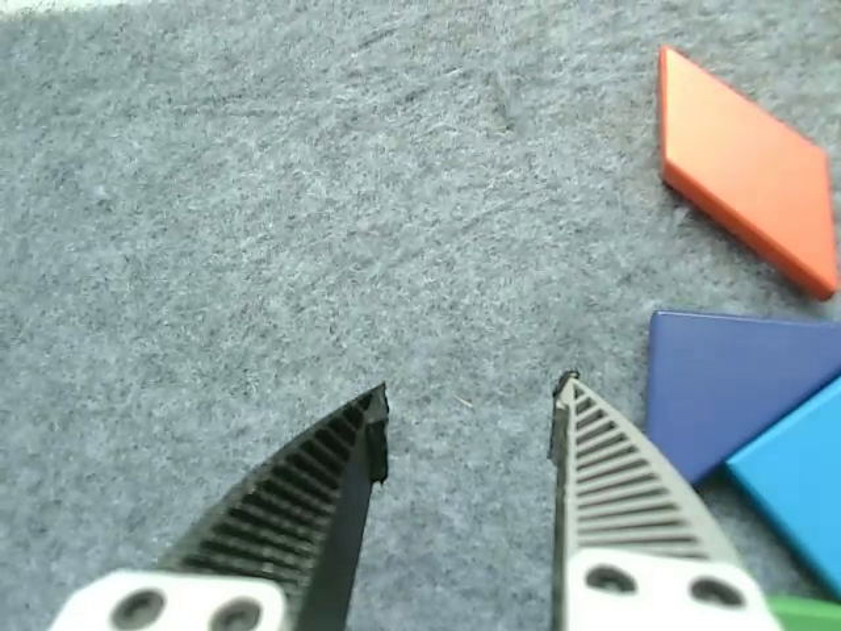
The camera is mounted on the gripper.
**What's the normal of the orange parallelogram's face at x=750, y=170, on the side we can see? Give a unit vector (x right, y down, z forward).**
(-0.24, -0.25, -0.94)

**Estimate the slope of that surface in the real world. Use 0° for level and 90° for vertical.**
1 degree.

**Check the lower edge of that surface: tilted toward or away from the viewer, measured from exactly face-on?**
Toward.

